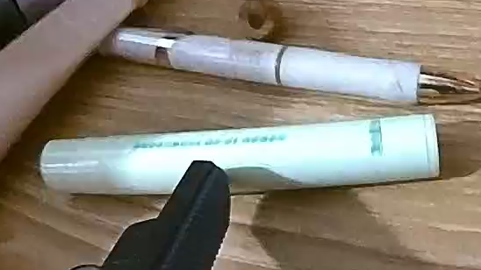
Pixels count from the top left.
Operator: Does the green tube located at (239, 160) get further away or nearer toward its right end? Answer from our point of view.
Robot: nearer
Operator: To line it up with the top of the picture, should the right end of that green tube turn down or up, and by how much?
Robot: turn it down by 3 degrees
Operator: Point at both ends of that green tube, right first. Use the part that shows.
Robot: (440, 145) and (39, 163)
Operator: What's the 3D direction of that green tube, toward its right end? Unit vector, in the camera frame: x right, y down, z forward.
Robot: x=0.94, y=-0.06, z=-0.33
